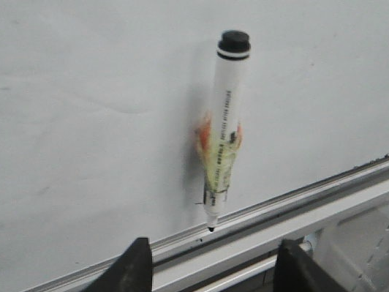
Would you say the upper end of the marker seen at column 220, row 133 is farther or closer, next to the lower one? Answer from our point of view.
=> Closer.
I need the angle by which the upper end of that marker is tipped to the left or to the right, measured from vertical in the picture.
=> Right by 7°.
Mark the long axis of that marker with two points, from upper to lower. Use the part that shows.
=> column 233, row 30 and column 209, row 231
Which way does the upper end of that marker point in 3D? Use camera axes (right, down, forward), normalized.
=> [0.05, -0.81, -0.59]
